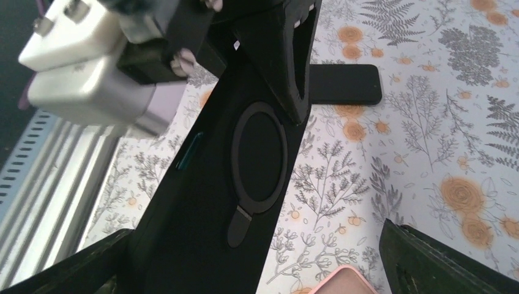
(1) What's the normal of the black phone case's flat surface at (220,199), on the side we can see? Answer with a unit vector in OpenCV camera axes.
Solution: [0.83, 0.03, -0.56]
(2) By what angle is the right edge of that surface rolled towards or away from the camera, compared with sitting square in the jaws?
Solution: away from the camera by 58 deg
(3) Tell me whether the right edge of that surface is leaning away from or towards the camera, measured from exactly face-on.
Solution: away from the camera
